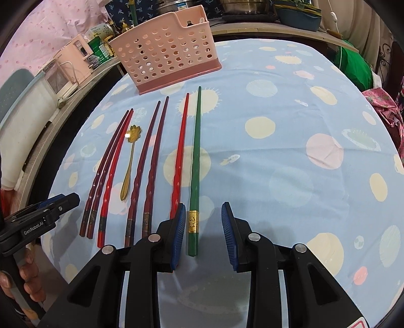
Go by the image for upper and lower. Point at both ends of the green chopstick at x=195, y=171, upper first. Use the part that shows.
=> x=199, y=86 and x=193, y=256
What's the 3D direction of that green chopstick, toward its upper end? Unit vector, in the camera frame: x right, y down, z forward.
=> [0.01, -0.84, 0.54]
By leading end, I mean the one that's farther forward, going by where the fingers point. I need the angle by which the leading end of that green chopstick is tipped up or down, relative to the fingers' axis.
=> up by 45 deg
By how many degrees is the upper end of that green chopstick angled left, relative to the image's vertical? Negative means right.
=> -2
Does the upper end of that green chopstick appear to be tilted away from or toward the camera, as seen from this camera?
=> away from the camera
